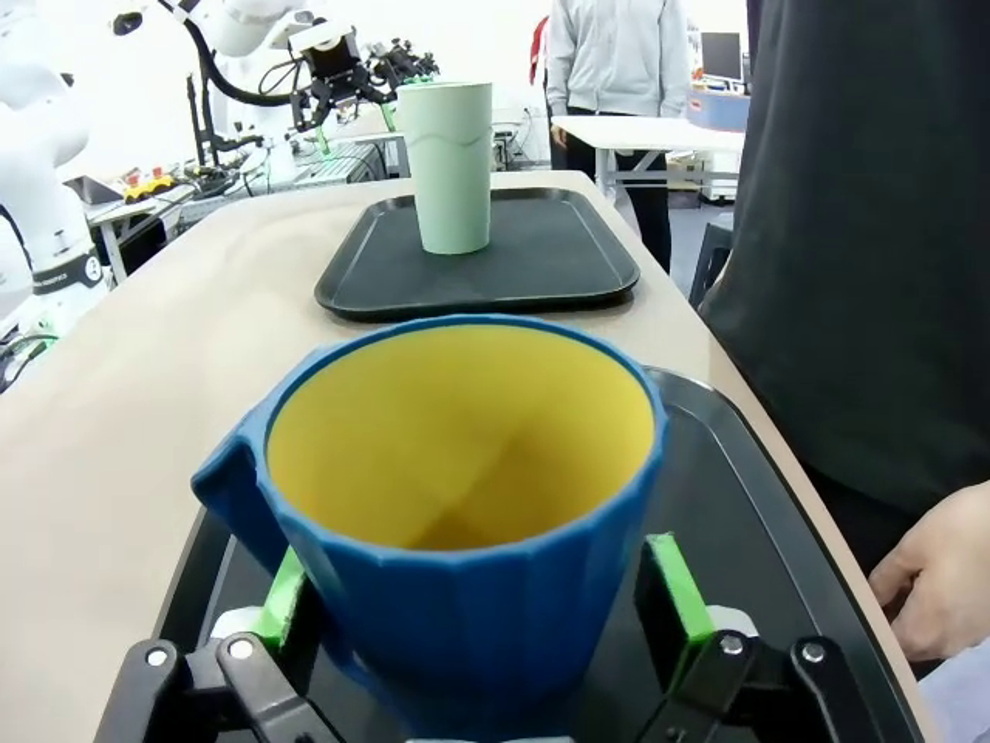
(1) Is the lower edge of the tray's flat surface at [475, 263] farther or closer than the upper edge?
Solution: Closer
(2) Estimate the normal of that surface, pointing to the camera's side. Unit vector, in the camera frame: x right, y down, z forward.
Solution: (-0.05, -0.85, -0.53)
